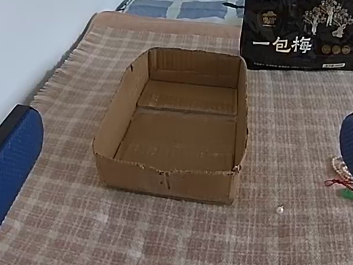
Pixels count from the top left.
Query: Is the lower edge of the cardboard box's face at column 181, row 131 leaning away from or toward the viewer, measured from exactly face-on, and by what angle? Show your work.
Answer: Normal (right, down, forward): (0.00, -0.74, -0.68)
Result: toward the viewer by 48 degrees
